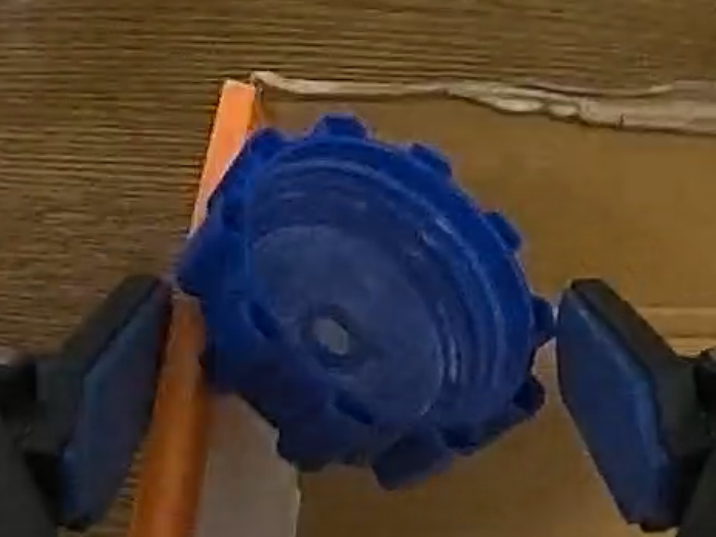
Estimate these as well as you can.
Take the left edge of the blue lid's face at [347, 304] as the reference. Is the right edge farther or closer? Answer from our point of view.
Closer
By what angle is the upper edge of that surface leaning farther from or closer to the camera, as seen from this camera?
Closer by 7 degrees
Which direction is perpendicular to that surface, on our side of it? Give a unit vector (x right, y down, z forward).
[-0.25, 0.08, -0.96]
